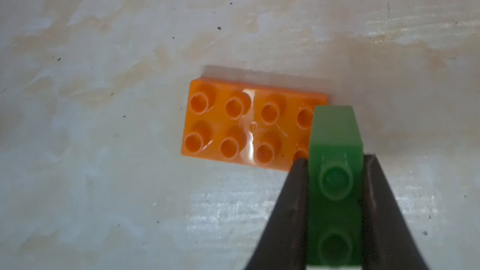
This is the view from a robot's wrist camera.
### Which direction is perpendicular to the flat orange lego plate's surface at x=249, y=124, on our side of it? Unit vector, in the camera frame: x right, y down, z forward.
x=-0.33, y=0.27, z=-0.91

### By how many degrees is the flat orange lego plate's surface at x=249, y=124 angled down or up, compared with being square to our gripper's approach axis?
up by 32°

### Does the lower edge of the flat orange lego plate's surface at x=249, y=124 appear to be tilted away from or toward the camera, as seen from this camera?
away

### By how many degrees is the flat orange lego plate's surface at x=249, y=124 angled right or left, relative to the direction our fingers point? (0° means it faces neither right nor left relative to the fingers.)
left by 4°

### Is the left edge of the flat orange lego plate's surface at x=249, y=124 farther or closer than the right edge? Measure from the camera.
farther

